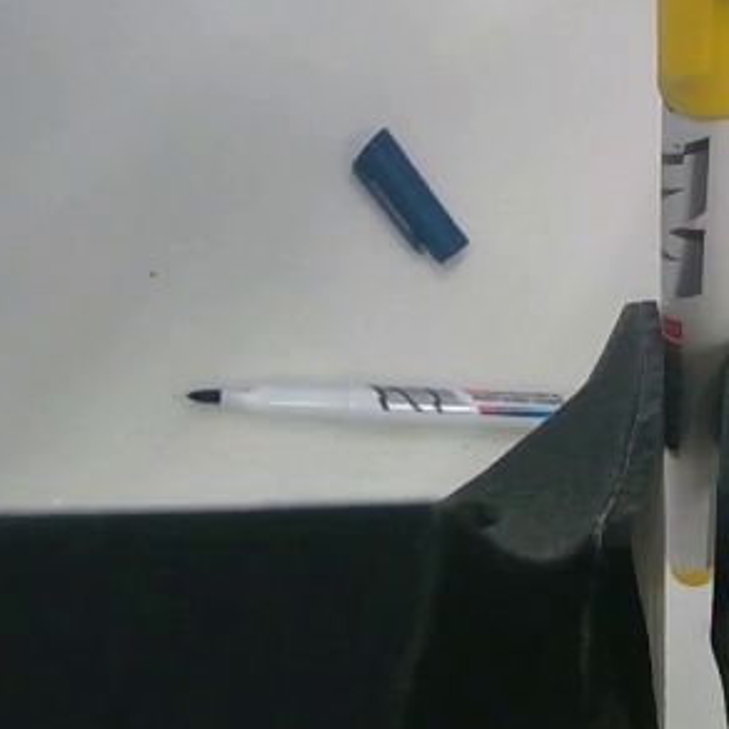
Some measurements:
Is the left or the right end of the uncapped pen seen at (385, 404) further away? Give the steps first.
Ends: right (562, 411); left (188, 395)
Axis, left to right (right, down, forward): (0.96, 0.10, 0.28)
Result: The right end.
